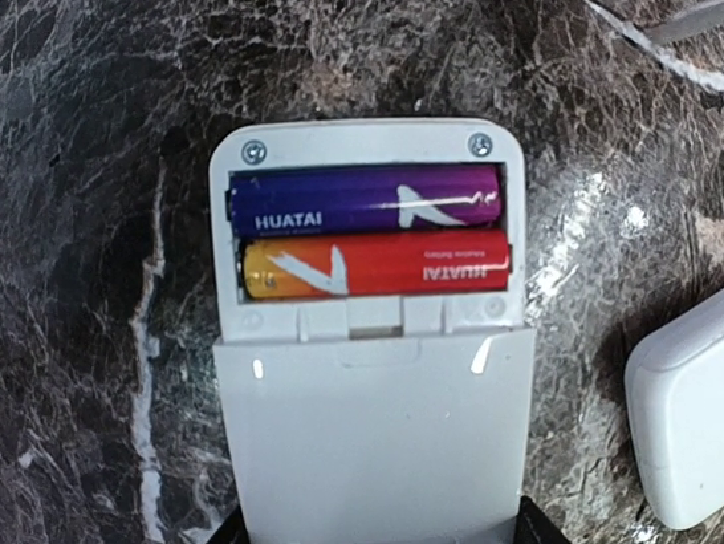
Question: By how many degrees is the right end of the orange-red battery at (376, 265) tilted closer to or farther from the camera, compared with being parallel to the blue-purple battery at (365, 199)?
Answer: closer by 2 degrees

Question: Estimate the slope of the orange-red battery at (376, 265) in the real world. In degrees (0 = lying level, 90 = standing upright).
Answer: 1 degree

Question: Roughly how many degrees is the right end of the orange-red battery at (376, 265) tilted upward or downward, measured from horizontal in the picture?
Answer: up by 3 degrees

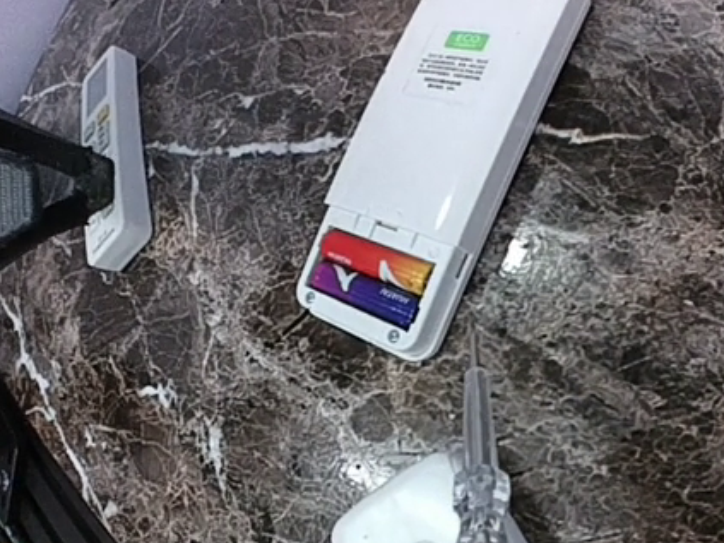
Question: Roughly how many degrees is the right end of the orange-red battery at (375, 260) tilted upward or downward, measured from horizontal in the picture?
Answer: down by 19 degrees

